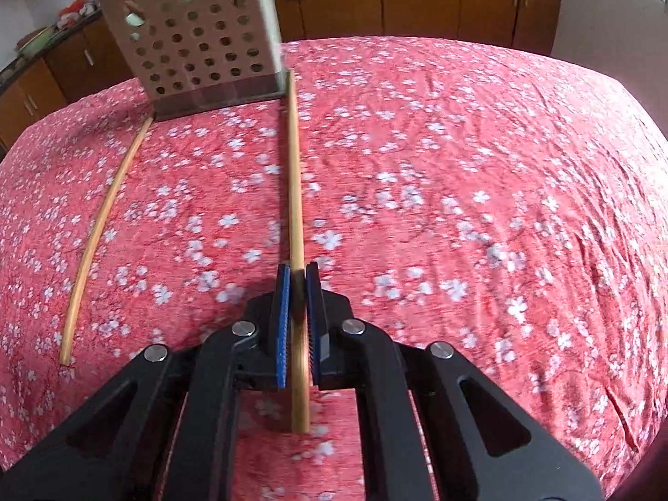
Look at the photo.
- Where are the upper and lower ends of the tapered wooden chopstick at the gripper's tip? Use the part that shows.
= (292, 69) and (302, 432)
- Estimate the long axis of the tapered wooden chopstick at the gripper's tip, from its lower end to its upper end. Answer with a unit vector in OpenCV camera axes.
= [-0.10, -0.88, 0.47]
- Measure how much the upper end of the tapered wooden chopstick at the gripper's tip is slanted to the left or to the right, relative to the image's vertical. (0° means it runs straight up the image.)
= Left by 2°.
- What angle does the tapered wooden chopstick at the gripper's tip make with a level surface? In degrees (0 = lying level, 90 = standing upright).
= 0°.
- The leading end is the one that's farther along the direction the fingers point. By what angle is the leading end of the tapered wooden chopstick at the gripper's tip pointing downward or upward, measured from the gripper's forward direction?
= Up by 37°.
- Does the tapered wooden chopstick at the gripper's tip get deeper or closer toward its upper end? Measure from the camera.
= Deeper.
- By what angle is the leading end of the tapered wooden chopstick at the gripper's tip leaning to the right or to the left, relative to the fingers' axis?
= Left by 2°.
